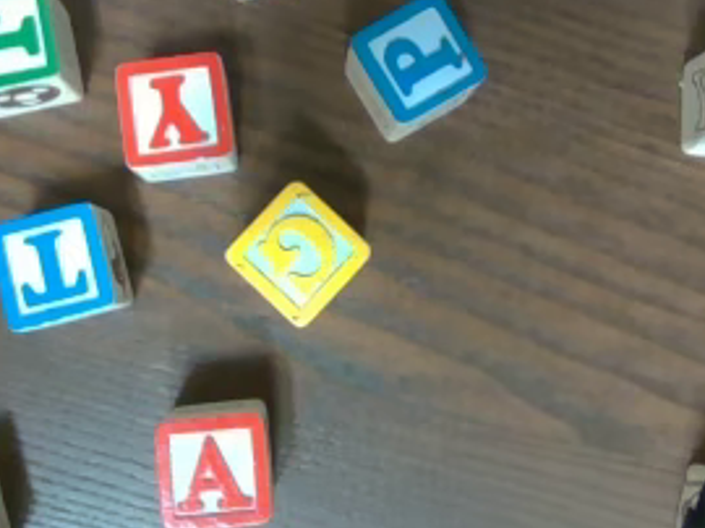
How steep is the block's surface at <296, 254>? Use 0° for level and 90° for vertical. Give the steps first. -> Normal (right, down, forward): (0.09, -0.03, -1.00)
Up: (0.07, -0.03, -1.00)
Result: 1°
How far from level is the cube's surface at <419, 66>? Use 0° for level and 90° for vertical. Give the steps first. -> Normal (right, down, forward): (0.07, -0.02, -1.00)
Up: (0.07, -0.03, -1.00)
Result: 1°
